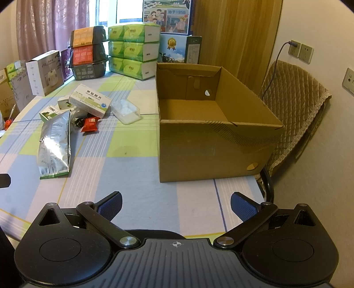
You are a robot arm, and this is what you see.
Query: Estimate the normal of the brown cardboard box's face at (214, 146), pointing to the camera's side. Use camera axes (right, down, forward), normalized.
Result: x=0.12, y=0.65, z=-0.75
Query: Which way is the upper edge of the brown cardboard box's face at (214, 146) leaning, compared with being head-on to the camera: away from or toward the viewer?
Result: toward
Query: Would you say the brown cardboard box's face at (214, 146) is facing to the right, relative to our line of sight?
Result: yes
